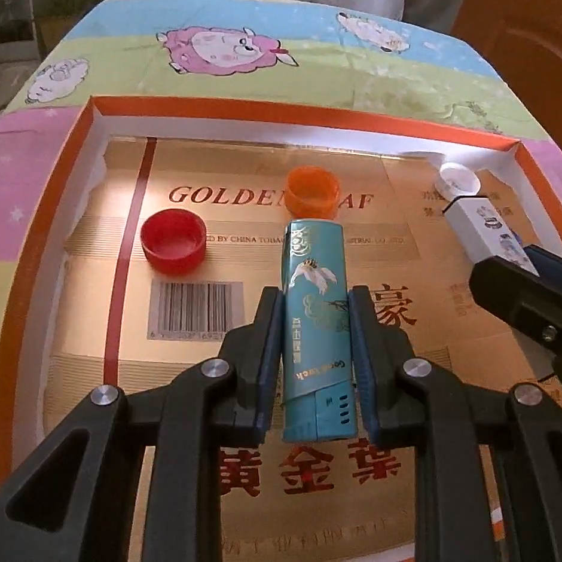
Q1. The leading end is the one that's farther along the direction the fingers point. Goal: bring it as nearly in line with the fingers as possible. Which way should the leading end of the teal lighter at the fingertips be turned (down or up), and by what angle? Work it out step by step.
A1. Ends: upper (312, 219); lower (321, 440)
Axis, lower to upper (right, down, forward): (0.01, -0.90, 0.43)
Fingers: (0.08, -0.46, 0.88)
Result: Turn it down by 37 degrees

